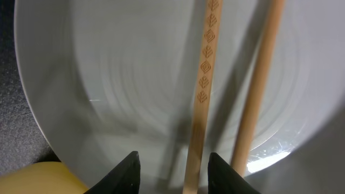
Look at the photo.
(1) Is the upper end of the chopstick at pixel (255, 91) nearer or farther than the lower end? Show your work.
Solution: Ends: upper (278, 0); lower (235, 173)
Axis, lower to upper (right, down, forward): [0.13, -0.96, -0.24]
Result: Nearer.
